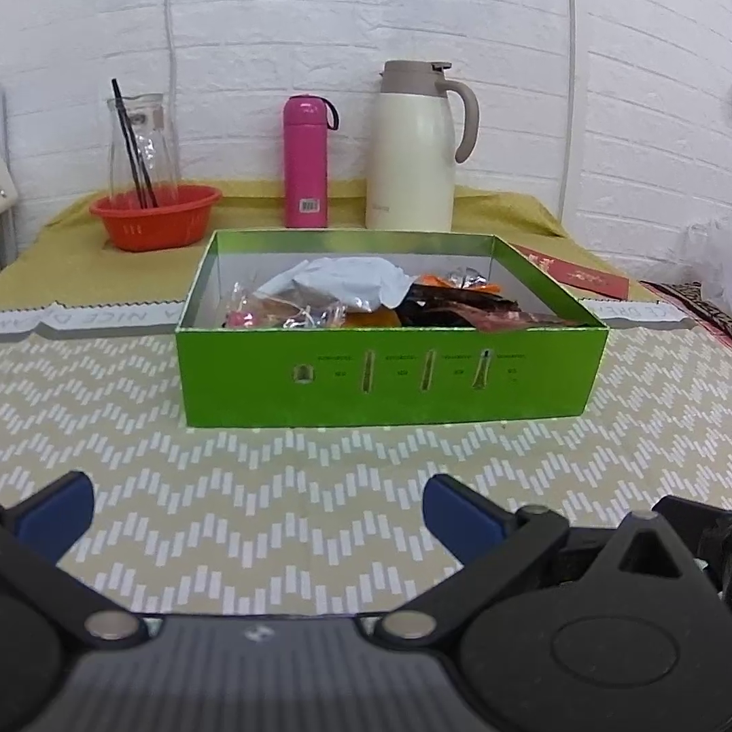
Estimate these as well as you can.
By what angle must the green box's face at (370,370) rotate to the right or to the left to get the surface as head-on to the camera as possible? turn it 10 degrees to the left
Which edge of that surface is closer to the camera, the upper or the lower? the upper edge
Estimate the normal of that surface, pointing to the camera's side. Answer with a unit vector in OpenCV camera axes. [0.13, 0.52, -0.84]
